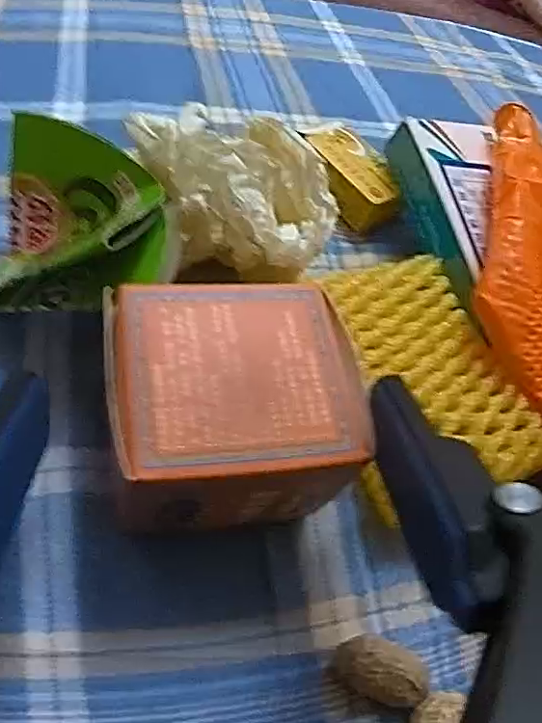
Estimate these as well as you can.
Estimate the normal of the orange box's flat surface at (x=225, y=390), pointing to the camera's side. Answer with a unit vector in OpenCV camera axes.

[0.27, -0.48, -0.84]

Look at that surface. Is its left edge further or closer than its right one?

closer

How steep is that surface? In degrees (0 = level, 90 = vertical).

3°

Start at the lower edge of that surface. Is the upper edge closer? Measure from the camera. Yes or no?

no

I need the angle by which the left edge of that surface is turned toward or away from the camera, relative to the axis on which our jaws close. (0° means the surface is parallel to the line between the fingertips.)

toward by 10°

